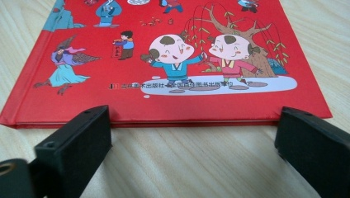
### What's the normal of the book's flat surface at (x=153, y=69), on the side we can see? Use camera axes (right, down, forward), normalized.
x=-0.03, y=-0.45, z=-0.89

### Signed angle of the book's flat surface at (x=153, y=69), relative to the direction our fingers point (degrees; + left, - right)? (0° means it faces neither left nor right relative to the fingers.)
3

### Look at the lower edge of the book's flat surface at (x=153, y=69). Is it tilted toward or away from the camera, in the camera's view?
toward the camera

